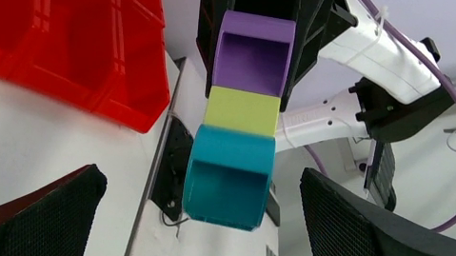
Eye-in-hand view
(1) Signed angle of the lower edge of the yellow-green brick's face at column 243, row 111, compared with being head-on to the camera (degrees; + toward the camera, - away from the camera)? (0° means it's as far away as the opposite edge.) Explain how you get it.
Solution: Normal (right, down, forward): x=0.05, y=-0.31, z=-0.95
Result: 20
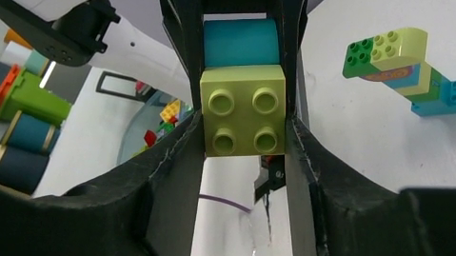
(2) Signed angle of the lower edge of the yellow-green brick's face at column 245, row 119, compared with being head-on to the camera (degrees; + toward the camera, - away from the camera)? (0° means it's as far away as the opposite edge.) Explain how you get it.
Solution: Normal (right, down, forward): x=-0.02, y=0.38, z=-0.92
Result: -21
